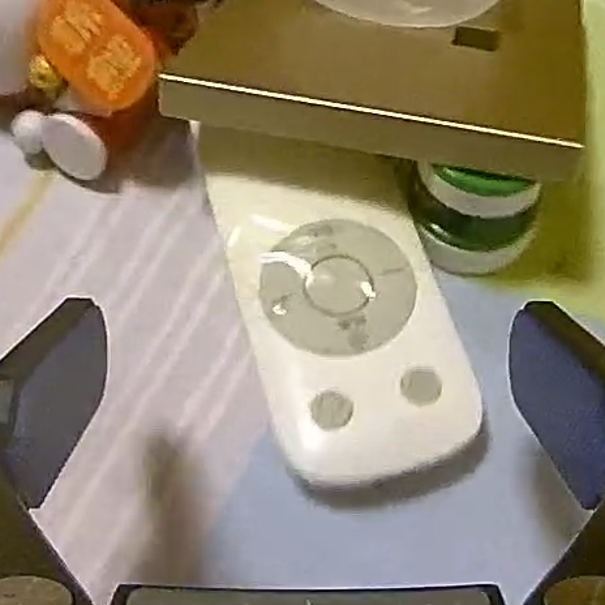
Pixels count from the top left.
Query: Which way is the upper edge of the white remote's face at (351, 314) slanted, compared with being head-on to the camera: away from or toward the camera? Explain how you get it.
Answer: Normal (right, down, forward): [-0.02, -0.46, -0.89]
Result: away
